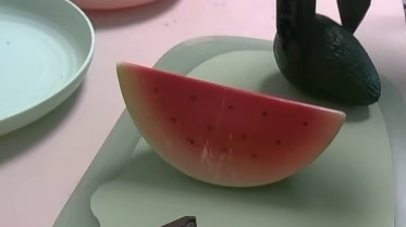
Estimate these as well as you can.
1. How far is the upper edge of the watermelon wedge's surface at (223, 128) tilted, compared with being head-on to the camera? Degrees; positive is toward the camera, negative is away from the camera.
20
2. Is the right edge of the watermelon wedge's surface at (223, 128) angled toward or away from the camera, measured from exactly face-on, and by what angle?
9° toward
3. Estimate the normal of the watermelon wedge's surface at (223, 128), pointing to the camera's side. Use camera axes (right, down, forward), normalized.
(-0.19, 0.31, -0.93)
